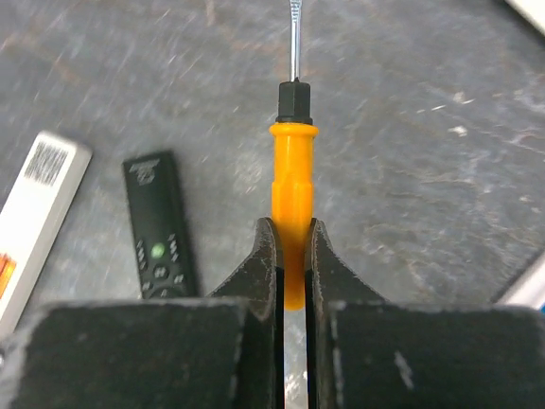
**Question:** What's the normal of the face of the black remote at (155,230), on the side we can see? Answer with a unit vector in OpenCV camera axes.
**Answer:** x=-0.18, y=-0.09, z=-0.98

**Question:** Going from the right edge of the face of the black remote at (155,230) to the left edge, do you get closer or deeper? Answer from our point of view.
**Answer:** deeper

